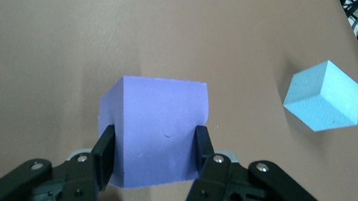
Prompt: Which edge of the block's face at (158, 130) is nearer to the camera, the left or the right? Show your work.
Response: Normal (right, down, forward): [0.48, -0.15, -0.86]
Result: Left.

